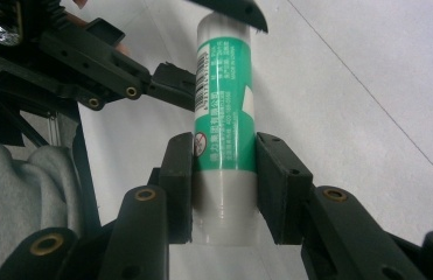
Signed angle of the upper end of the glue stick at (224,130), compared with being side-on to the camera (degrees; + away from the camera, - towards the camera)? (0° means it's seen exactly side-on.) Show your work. Ends: upper (220,12); lower (228,245)
Axis, lower to upper (right, down, forward): (-0.03, -1.00, 0.08)
Result: 8
